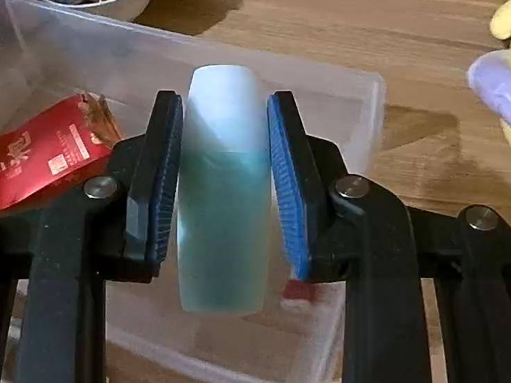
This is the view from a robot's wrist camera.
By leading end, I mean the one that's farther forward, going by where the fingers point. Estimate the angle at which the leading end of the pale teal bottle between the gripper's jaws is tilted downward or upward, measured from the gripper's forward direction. Up by 45°
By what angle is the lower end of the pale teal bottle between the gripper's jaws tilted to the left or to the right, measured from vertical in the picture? Left by 2°
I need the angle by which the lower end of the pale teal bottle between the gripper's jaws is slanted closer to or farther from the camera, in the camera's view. Closer by 5°
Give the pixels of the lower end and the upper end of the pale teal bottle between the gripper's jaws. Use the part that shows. <217, 314> and <227, 65>
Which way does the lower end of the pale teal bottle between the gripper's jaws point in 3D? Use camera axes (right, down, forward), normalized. x=-0.02, y=1.00, z=-0.08
